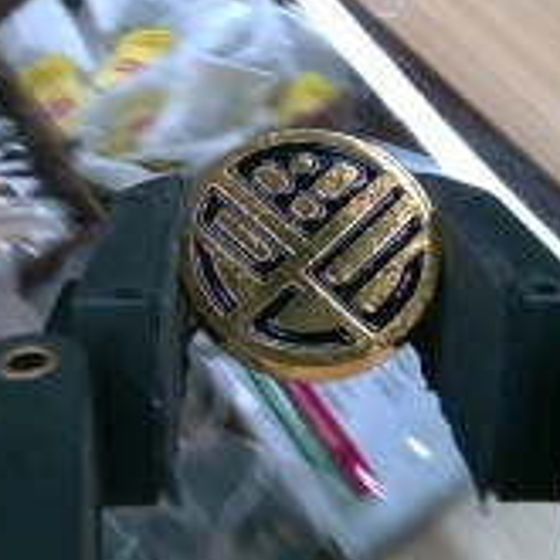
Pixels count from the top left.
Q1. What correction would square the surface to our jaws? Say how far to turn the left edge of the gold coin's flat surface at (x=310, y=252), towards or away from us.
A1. Turn it towards us by 6°.

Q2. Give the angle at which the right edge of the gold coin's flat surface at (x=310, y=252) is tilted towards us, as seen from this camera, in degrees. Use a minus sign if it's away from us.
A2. 0

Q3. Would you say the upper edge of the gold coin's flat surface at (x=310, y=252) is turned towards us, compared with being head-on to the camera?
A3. No.

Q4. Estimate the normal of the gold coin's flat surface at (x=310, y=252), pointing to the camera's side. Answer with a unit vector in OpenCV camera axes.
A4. x=-0.04, y=-0.35, z=-0.94

